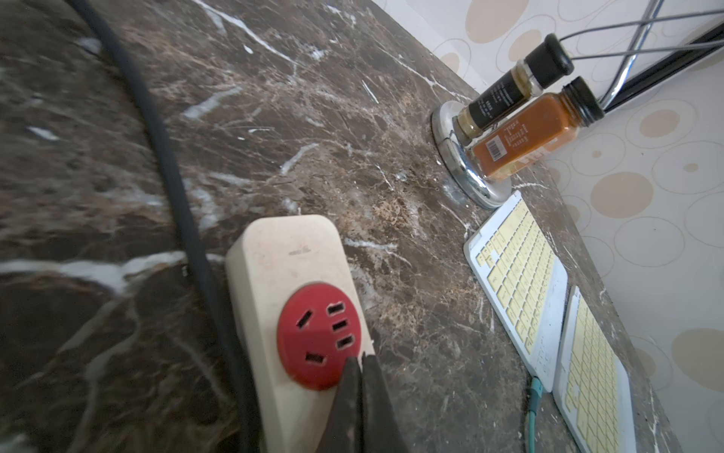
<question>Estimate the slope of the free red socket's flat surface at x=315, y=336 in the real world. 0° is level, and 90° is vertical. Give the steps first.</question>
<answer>Normal (right, down, forward): [0.58, -0.42, -0.70]
Up: [0.59, -0.39, -0.70]
Result: 1 degree</answer>
